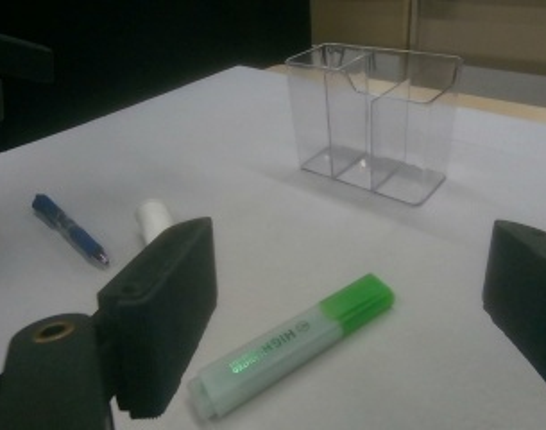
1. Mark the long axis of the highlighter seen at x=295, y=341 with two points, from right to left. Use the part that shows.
x=387, y=285 and x=193, y=404
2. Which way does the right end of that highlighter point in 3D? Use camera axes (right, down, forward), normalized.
[0.86, -0.38, 0.34]
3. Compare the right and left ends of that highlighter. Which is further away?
the right end
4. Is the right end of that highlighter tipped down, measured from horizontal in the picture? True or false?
false
